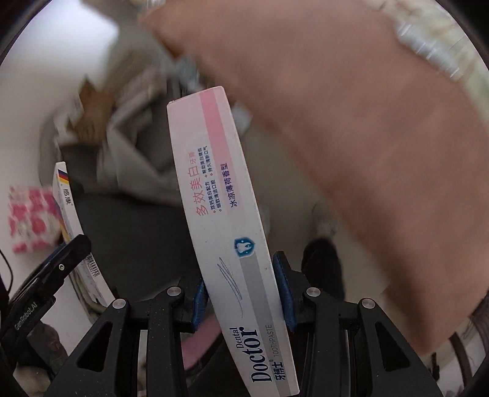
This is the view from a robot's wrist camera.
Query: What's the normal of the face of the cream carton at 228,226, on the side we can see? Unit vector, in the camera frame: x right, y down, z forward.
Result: [-0.12, -0.02, -0.99]
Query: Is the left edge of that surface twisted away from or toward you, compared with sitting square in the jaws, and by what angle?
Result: away from me by 7 degrees
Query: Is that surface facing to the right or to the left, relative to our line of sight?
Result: to the left
